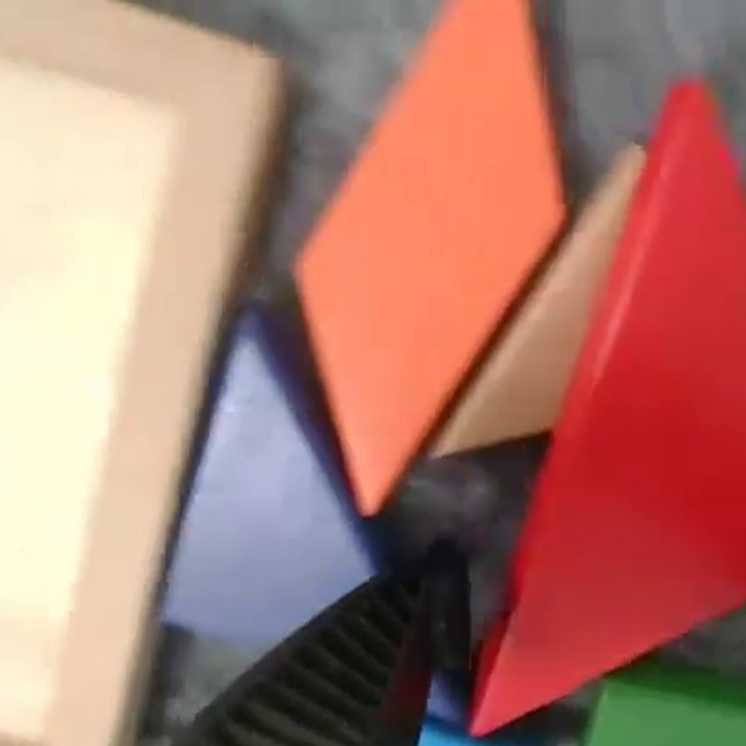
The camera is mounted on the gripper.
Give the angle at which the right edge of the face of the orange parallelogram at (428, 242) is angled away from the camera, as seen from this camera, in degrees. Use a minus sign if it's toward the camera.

-7

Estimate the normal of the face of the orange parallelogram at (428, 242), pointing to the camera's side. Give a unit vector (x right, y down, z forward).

[-0.18, 0.21, -0.96]

